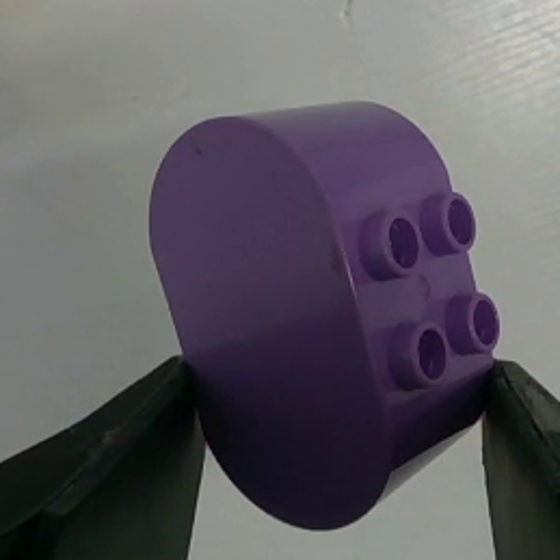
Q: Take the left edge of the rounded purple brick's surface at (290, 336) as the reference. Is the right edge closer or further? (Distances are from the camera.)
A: closer
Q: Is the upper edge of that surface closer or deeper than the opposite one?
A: closer
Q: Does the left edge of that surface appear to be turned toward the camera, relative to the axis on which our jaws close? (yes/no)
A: no
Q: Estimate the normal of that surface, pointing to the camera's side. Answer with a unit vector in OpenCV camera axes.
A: (-0.62, 0.27, -0.74)
